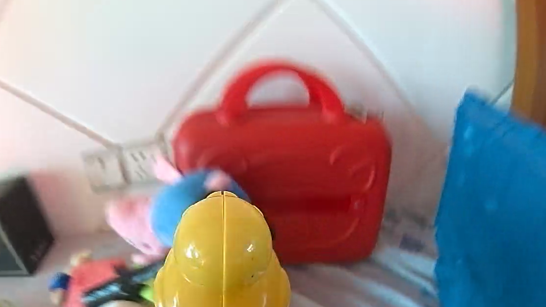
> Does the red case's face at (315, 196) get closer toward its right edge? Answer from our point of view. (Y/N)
N
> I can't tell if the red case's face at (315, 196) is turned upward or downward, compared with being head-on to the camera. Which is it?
down
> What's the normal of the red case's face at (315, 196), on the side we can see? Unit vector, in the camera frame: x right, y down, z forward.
x=0.14, y=0.31, z=-0.94
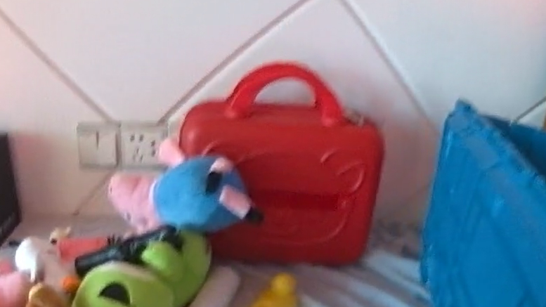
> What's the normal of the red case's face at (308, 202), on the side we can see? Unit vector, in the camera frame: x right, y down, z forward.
x=0.05, y=0.31, z=-0.95
